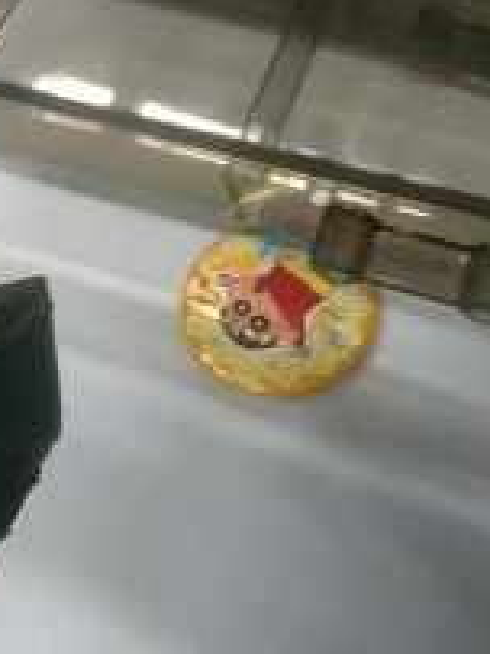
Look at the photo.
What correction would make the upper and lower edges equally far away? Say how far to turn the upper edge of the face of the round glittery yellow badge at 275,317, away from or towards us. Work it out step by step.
Normal (right, down, forward): [-0.10, -0.37, -0.93]
Result: Turn it 22 degrees towards us.
